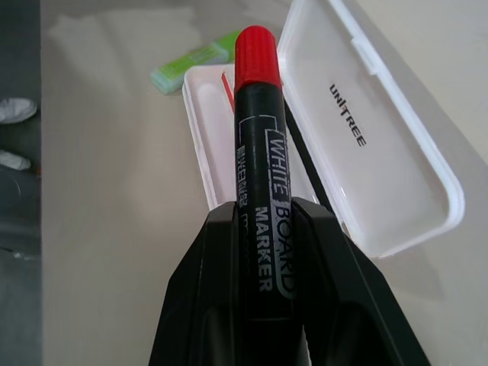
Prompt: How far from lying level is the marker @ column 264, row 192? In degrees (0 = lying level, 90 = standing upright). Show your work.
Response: Ends: upper column 256, row 25; lower column 271, row 364
Axis, lower to upper (right, down, forward): x=-0.01, y=-0.89, z=0.45
Up: x=0.17, y=-0.47, z=-0.86
Result: 2°

